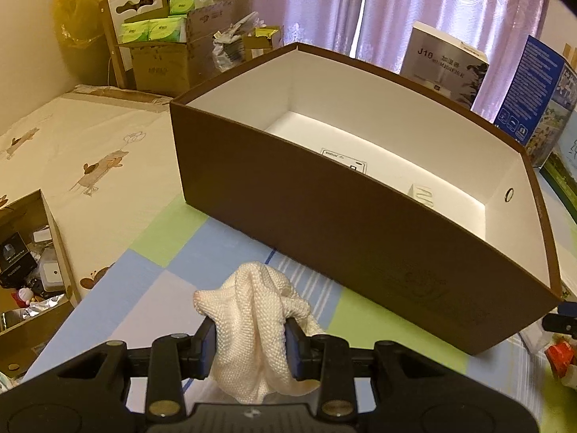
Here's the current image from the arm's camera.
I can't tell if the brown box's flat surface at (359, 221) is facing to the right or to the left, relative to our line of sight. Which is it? to the left
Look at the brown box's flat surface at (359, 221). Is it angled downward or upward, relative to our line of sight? downward
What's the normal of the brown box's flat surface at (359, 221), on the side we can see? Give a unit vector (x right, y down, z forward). x=-0.46, y=0.63, z=-0.63
